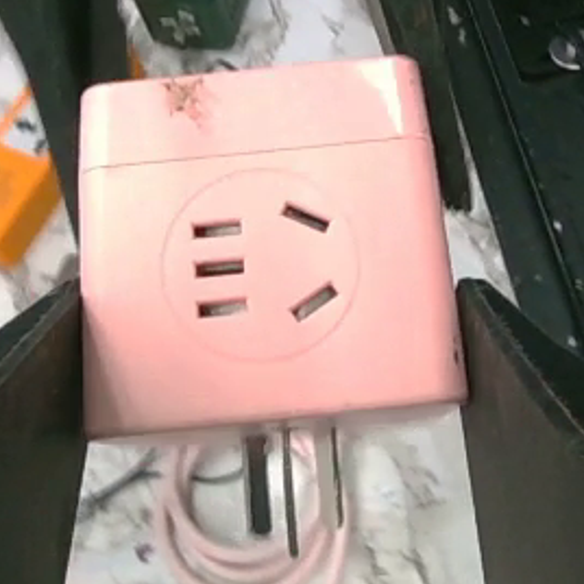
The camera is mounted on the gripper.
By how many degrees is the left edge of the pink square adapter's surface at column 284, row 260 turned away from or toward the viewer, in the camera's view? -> Away by 2 degrees.
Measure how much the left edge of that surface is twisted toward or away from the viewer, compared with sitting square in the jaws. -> 0 degrees.
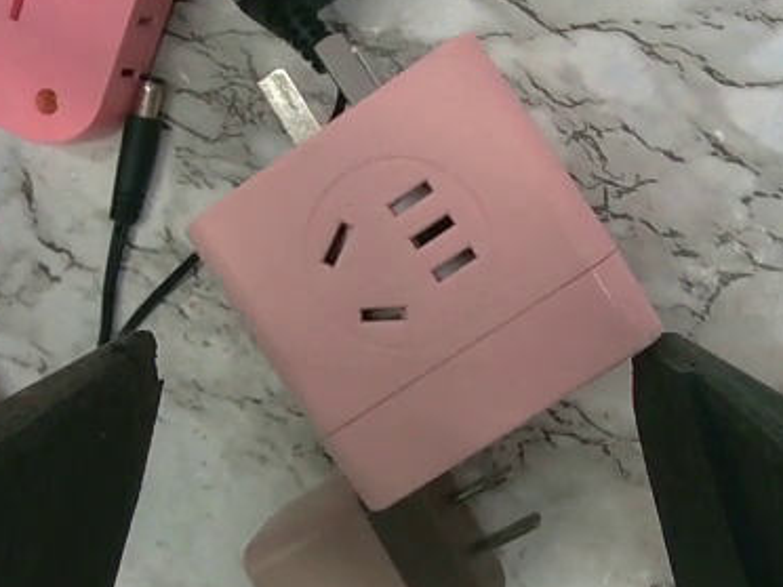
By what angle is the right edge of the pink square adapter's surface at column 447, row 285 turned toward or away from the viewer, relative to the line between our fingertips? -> Toward by 6 degrees.
